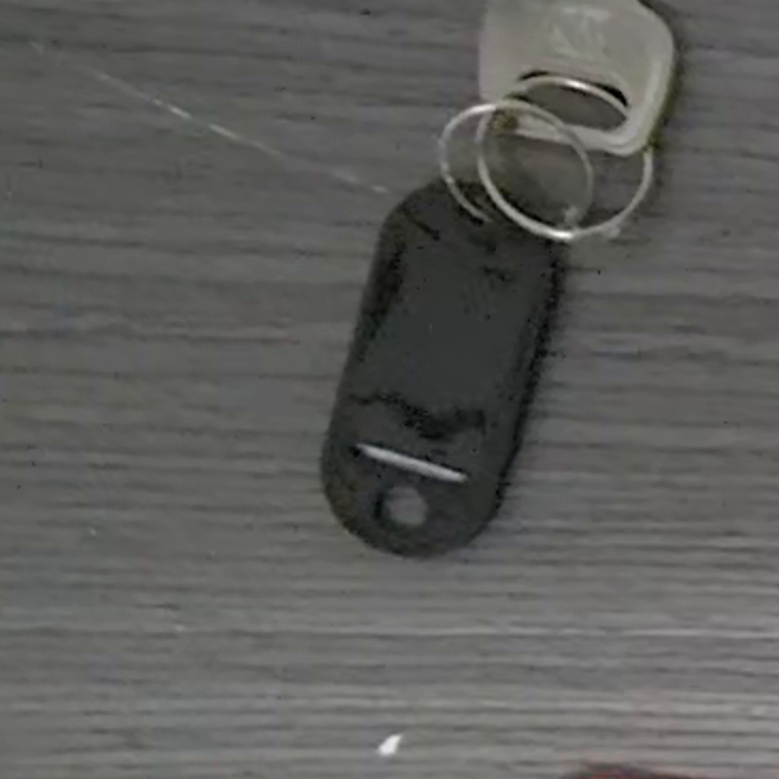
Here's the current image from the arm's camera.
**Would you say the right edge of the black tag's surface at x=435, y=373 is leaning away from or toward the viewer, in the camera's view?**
Toward.

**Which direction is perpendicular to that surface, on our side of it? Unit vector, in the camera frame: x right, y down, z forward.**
(-0.41, -0.12, -0.90)

